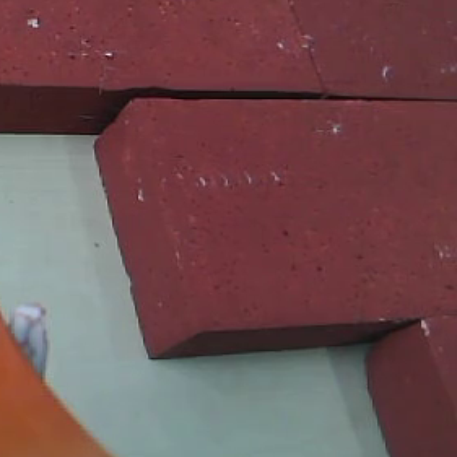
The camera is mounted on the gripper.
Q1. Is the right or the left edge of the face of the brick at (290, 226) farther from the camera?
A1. Right.

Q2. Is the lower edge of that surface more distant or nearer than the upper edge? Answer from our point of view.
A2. Nearer.

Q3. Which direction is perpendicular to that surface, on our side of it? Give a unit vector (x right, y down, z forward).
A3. (0.50, -0.41, -0.76)

